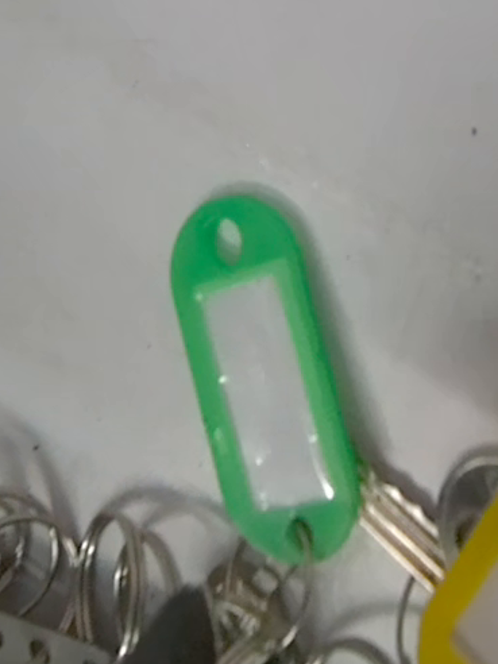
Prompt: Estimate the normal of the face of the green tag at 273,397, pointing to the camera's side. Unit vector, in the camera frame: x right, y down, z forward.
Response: x=-0.53, y=0.23, z=-0.81

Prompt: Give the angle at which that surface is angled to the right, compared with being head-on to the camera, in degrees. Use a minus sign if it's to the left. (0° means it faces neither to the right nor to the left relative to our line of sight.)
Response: -32

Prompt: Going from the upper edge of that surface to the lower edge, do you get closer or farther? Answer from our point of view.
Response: Farther

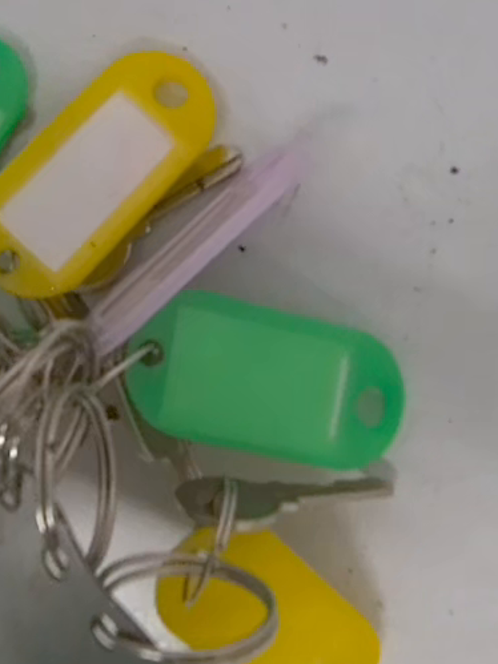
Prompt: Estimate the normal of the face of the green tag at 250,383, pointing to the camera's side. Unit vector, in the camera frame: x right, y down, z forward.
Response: x=-0.09, y=0.01, z=-1.00

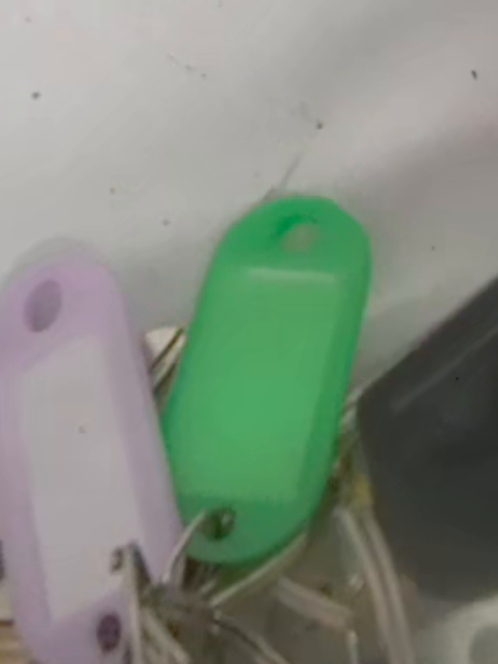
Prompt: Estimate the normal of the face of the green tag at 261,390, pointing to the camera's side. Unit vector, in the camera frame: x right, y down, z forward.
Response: x=-0.09, y=-0.40, z=-0.91

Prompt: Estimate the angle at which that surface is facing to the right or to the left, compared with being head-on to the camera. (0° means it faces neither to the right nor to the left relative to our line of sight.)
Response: 5° to the left

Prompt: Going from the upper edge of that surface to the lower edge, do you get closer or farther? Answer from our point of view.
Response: Closer

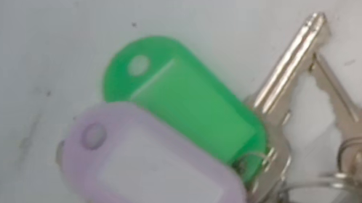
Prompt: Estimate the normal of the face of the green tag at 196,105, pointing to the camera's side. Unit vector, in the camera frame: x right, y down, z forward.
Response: x=-0.41, y=-0.19, z=-0.89

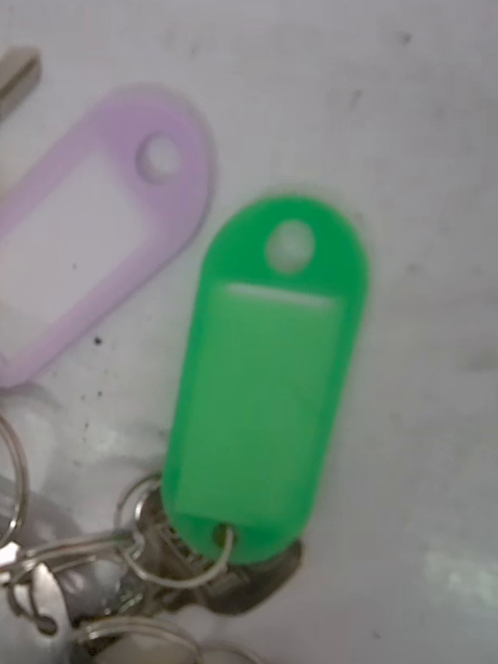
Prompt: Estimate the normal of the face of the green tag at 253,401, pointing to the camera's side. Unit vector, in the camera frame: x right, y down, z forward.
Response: x=-0.02, y=0.01, z=-1.00

